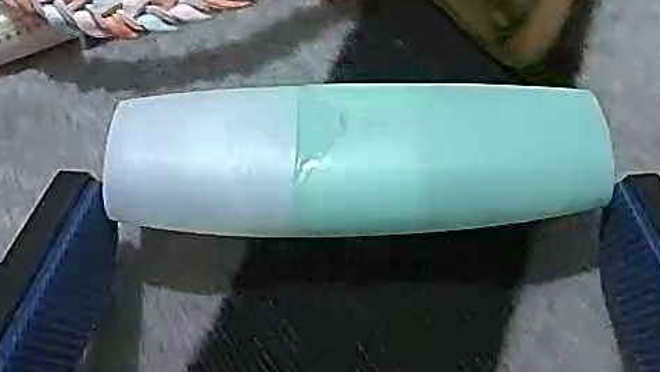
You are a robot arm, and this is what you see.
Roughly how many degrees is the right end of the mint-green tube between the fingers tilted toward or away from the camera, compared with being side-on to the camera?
0 degrees.

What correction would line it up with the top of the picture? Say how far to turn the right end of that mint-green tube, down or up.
Turn it 1 degree down.

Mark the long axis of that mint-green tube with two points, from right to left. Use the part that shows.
(614,152) and (101,162)

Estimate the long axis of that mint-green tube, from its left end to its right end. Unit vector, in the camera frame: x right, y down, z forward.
x=1.00, y=-0.01, z=-0.04

